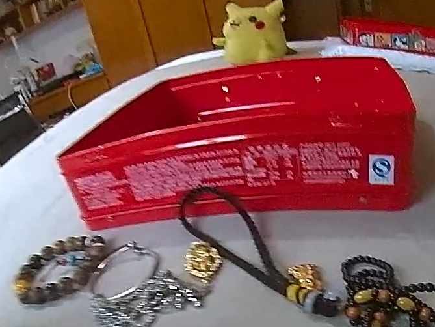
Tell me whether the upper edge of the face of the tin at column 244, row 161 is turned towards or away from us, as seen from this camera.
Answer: Towards
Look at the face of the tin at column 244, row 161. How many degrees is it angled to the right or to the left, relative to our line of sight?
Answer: Left by 13 deg
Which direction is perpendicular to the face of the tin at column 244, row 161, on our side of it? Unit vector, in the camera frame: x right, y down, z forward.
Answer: [-0.25, 0.40, -0.88]
